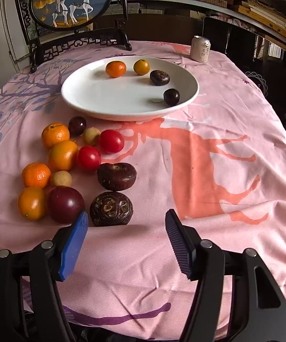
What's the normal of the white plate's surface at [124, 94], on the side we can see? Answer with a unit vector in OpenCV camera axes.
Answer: [0.03, -0.52, -0.85]
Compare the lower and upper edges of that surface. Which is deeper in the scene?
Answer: the upper edge
